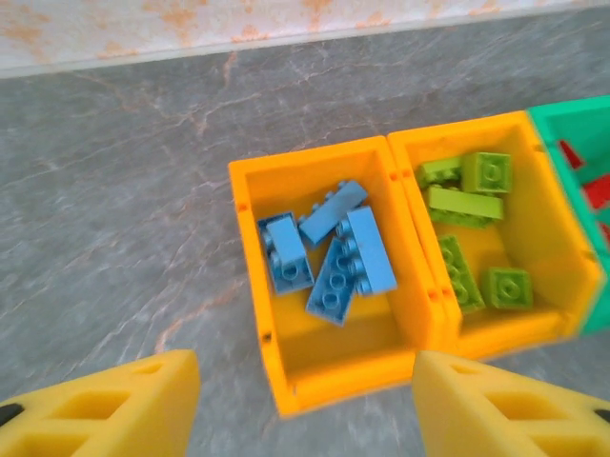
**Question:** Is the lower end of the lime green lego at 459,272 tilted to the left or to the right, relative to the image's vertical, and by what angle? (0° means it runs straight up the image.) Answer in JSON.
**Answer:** {"direction": "right", "degrees": 21}

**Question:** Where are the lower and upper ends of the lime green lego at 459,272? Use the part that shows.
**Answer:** 474,311 and 444,235

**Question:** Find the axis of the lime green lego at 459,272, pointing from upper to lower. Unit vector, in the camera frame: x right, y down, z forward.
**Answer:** [0.27, 0.93, -0.26]

